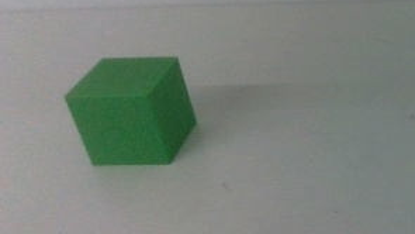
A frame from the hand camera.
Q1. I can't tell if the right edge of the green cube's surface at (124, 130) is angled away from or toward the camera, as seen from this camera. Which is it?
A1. toward

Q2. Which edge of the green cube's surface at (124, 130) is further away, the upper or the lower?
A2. lower

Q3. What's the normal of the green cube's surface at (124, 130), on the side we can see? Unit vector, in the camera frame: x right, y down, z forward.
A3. x=-0.30, y=0.48, z=-0.82

